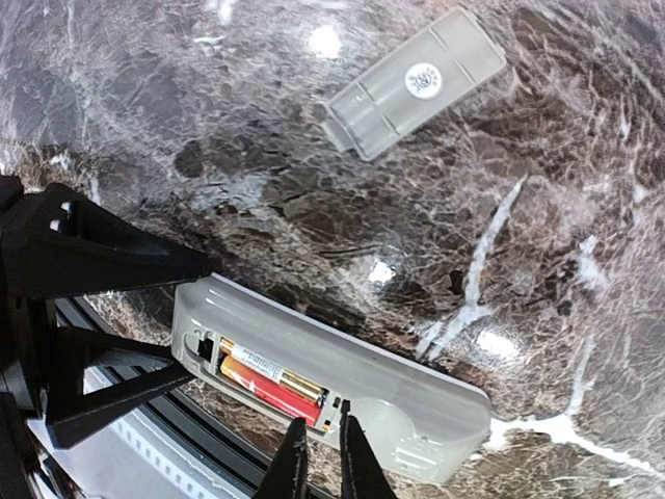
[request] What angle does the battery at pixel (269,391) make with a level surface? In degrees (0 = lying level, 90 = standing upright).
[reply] 1 degree
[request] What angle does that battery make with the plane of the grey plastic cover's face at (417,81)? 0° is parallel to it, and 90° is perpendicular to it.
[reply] 1 degree
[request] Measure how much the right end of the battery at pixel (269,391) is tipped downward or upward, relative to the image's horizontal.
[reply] 30 degrees down
